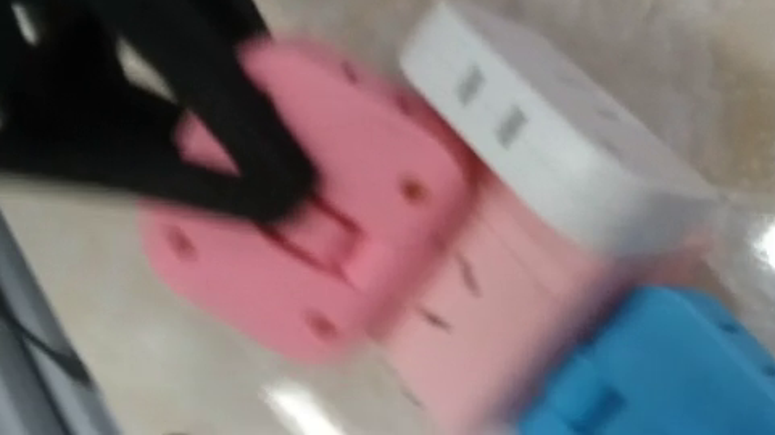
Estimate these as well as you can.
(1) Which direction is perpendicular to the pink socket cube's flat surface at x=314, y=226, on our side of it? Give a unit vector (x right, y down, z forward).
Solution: [-0.17, 0.44, -0.88]
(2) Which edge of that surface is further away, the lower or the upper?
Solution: lower
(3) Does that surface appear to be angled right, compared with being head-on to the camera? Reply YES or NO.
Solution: NO
